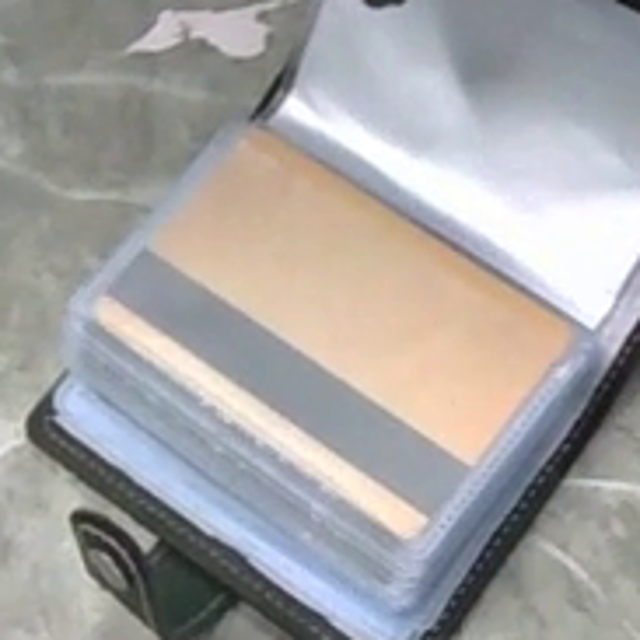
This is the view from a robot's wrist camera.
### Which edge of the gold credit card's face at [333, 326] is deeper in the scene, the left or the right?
Left

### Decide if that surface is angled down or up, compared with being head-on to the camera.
Up

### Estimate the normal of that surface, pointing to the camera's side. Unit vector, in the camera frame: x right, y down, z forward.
x=-0.21, y=-0.43, z=-0.88

